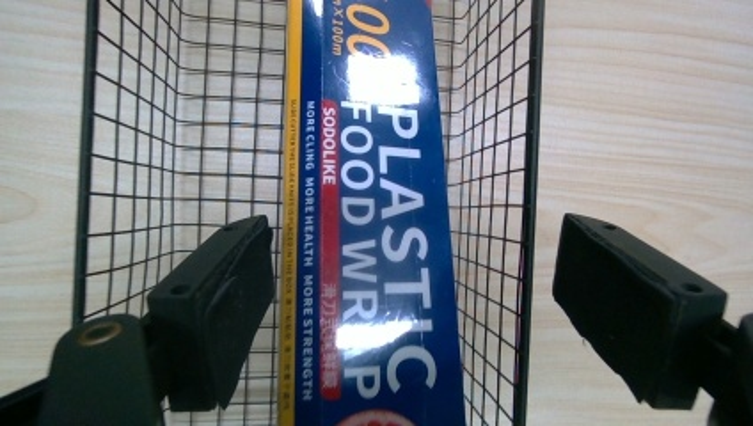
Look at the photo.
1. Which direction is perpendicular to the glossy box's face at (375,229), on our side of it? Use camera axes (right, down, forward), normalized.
(0.21, -0.26, -0.94)
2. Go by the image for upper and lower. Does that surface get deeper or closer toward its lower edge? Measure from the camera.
closer
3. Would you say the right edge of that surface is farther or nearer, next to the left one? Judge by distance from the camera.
farther
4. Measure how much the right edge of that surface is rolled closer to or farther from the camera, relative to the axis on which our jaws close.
12° farther
